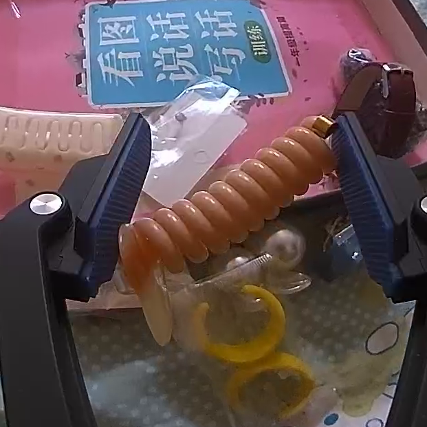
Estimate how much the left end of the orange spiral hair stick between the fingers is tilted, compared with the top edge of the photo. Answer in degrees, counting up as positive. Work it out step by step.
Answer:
Ends: left (x=119, y=268); right (x=339, y=132)
Result: -32
